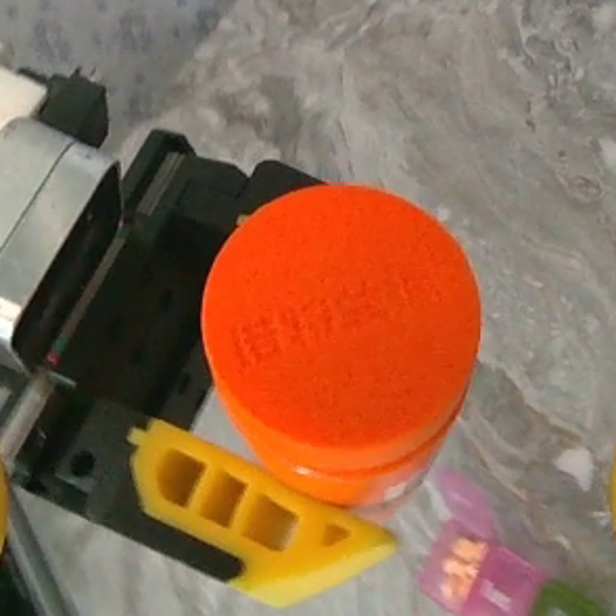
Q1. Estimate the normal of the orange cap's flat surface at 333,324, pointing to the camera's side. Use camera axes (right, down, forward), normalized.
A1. [0.02, -0.29, -0.96]

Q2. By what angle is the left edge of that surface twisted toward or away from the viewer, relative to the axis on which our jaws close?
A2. toward by 1 degree

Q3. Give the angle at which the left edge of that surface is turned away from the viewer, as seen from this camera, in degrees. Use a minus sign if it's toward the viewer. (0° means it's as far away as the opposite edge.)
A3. -3

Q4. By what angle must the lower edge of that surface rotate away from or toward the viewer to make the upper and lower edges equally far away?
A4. turn it away from the viewer by 16 degrees

